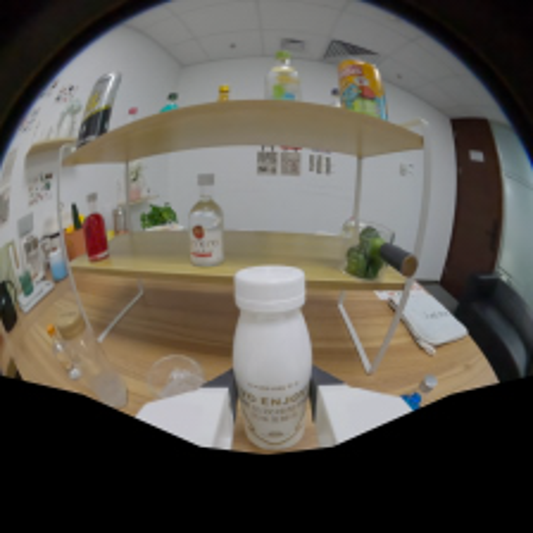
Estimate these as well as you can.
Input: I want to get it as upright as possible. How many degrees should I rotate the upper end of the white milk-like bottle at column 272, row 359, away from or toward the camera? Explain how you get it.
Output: Ends: upper column 268, row 266; lower column 276, row 448
Axis, lower to upper (right, down, forward): x=-0.05, y=-0.99, z=-0.10
Up: x=0.04, y=-0.92, z=-0.38
Result: turn it 16 degrees toward the camera
